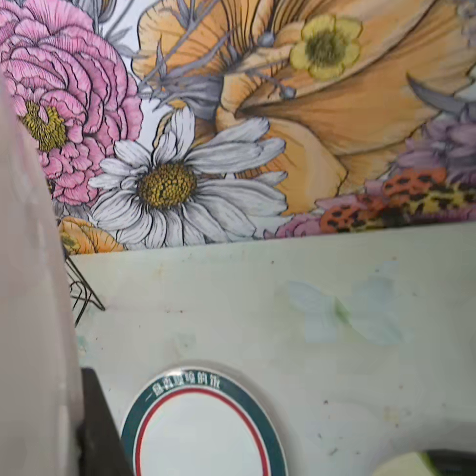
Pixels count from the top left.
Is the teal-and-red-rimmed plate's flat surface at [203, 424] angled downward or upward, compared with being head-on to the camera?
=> Upward.
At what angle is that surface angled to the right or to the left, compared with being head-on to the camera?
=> To the left by 19 deg.
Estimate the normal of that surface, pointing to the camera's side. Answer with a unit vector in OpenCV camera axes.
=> [-0.27, -0.67, -0.69]
